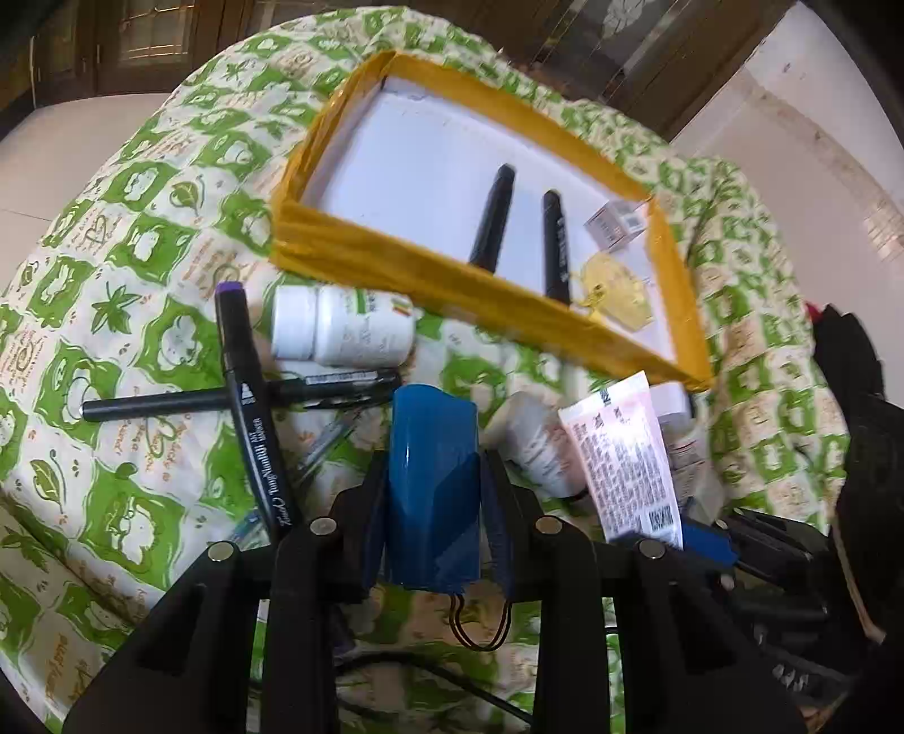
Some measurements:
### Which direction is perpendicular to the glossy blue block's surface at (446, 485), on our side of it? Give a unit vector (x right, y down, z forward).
[0.49, -0.35, -0.80]

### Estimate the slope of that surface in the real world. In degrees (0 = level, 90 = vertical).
4 deg

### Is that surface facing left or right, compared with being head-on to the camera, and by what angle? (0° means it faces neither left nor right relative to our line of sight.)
29 deg right

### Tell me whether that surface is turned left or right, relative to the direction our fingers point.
right

